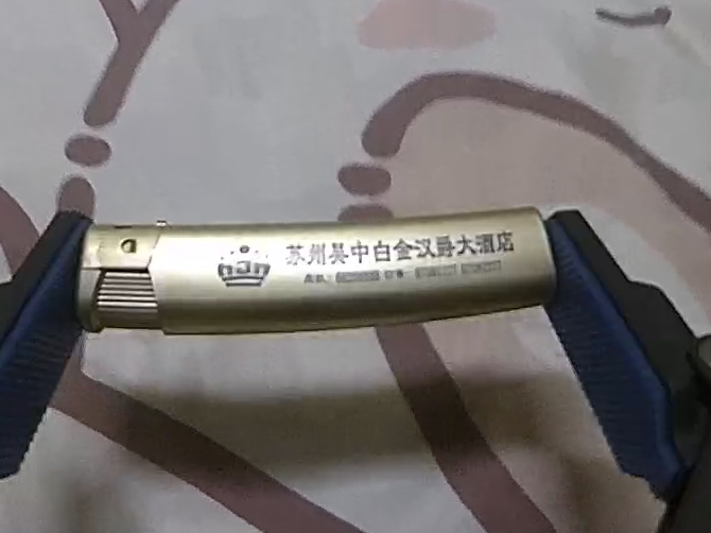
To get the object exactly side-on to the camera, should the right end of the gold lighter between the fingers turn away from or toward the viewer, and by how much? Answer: turn it 2 deg toward the viewer
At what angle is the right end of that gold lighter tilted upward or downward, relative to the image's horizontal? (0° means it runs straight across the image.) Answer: 3 deg up
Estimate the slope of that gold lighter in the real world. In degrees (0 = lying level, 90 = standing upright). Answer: 1 deg
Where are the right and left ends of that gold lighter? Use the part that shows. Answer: 556,255 and 76,279
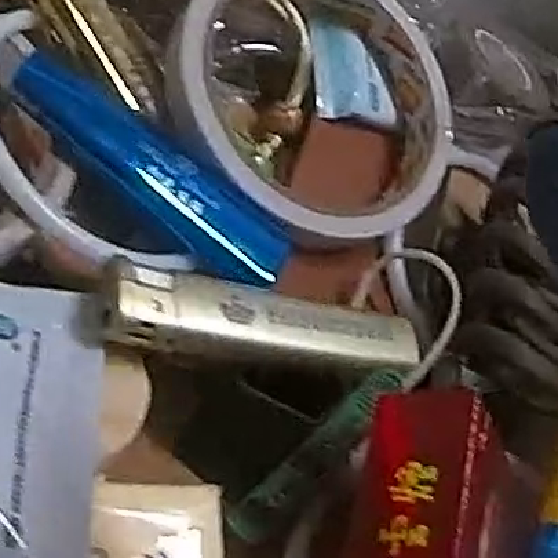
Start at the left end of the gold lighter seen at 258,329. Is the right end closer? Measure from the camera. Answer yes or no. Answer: no
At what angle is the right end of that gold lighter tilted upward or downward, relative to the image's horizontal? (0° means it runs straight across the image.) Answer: 9 deg down
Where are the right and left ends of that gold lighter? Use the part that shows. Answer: 421,350 and 97,297
